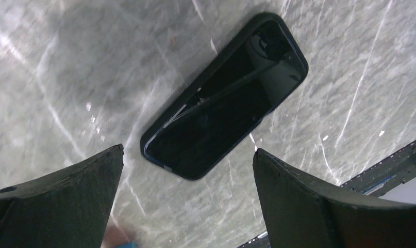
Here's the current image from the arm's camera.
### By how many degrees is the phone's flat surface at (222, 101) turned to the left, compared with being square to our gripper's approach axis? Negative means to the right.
-19

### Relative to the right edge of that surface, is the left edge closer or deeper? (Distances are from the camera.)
Closer.

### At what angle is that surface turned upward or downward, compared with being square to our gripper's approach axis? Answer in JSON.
{"direction": "up", "degrees": 18}

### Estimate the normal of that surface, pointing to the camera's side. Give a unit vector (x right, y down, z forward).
x=0.35, y=0.51, z=-0.79

